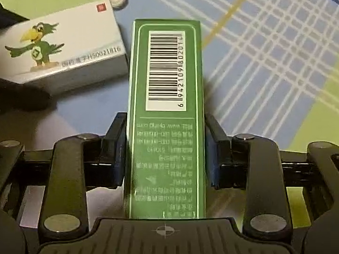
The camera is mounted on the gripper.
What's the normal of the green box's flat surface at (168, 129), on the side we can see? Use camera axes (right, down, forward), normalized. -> x=-0.02, y=-0.27, z=-0.96
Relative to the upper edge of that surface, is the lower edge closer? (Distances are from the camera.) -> yes
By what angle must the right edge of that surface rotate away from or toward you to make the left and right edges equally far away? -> turn it away from me by 2 degrees
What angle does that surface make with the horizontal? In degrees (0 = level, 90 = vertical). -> 2 degrees
